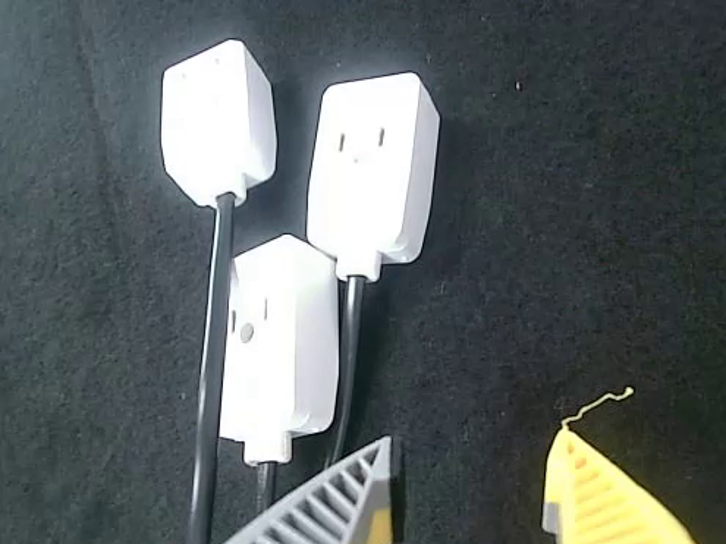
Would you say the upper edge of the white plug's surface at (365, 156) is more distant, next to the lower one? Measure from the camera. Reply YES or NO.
YES

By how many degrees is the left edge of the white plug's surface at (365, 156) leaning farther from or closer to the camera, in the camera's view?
26° farther from the camera

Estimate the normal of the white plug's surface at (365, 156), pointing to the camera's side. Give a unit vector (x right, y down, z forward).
x=-0.39, y=-0.34, z=-0.85

